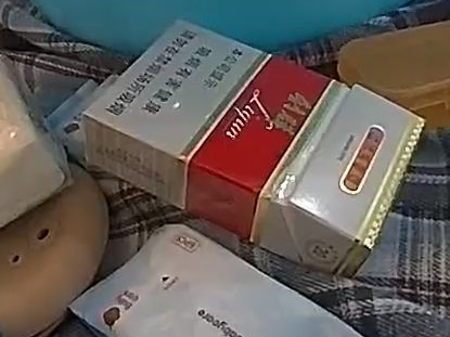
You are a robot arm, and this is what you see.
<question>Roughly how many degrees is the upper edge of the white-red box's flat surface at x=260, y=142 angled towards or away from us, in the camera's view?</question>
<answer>away by 42°</answer>
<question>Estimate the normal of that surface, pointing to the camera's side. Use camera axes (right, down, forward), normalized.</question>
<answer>x=0.07, y=-0.63, z=-0.77</answer>
